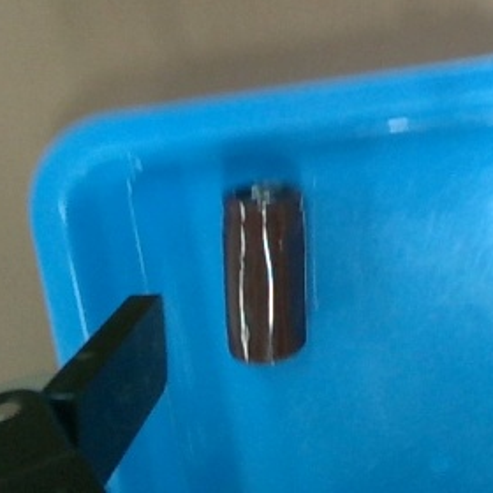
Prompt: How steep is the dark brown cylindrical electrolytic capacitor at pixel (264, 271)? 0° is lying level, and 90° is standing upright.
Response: 2°.

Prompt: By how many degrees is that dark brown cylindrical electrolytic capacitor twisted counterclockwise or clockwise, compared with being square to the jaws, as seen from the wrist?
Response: 1° CCW.

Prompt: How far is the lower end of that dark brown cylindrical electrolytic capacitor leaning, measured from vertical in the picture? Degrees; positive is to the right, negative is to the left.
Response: 3

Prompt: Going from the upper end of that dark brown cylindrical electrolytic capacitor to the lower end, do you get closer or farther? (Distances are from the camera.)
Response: Farther.

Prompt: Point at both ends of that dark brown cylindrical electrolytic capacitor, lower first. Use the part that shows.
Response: (268, 362) and (259, 185)

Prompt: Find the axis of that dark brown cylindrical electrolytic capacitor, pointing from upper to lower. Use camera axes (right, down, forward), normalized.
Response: (0.07, 0.96, 0.27)

